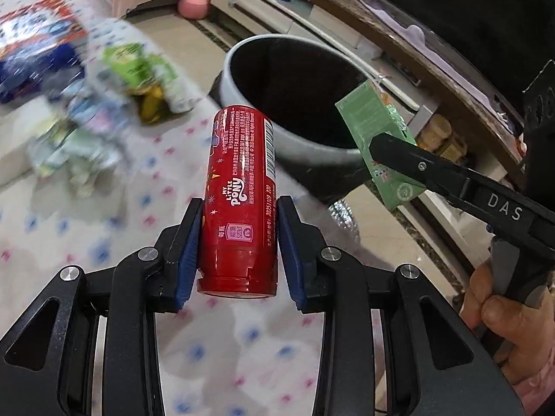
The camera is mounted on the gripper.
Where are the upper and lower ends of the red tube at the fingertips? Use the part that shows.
(244,105) and (235,297)
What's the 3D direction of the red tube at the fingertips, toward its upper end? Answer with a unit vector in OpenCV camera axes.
[-0.02, -0.94, 0.35]
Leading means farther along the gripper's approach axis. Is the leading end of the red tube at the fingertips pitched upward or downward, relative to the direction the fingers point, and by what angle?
Up by 39 degrees
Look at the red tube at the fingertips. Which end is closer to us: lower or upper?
Lower
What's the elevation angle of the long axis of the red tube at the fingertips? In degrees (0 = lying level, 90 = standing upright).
5 degrees
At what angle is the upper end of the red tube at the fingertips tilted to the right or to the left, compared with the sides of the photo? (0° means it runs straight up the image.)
Right by 3 degrees
